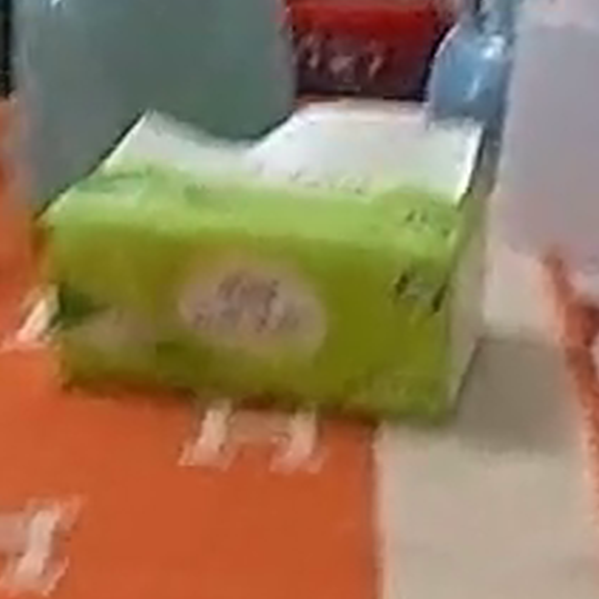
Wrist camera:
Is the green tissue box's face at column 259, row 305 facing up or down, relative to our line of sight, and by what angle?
down by 19 degrees
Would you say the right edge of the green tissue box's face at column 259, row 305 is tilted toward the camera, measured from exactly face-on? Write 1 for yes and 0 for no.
1
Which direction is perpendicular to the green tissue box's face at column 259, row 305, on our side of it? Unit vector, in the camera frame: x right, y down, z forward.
(-0.21, 0.31, -0.93)
